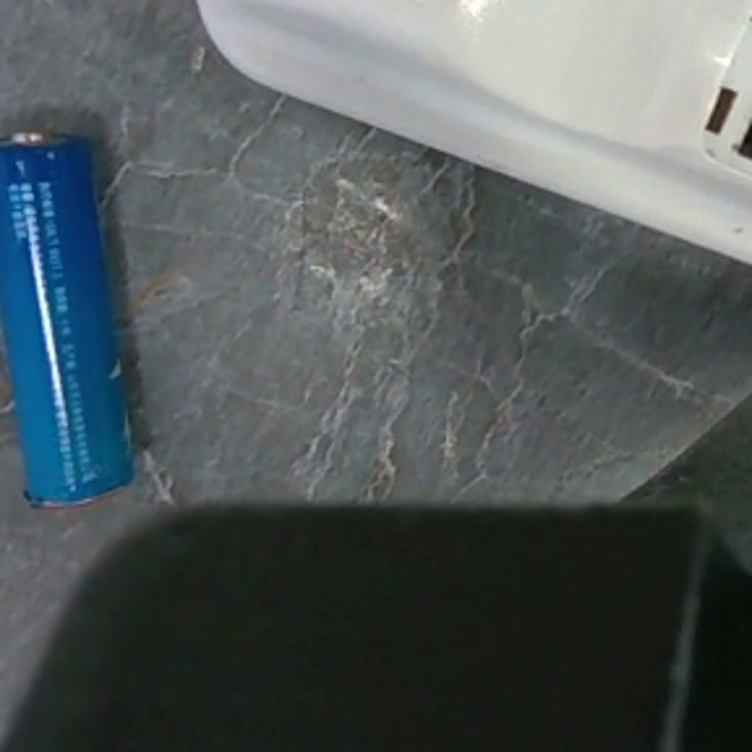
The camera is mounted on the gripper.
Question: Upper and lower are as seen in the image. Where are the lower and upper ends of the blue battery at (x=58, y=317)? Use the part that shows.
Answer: (x=77, y=502) and (x=40, y=133)

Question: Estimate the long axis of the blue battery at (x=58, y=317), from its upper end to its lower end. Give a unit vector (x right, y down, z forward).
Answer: x=0.06, y=0.93, z=0.36

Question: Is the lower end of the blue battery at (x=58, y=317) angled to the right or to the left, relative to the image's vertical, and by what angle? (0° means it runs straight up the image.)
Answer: 6 degrees to the right.

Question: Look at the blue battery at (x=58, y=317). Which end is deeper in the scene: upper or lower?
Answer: The lower end.

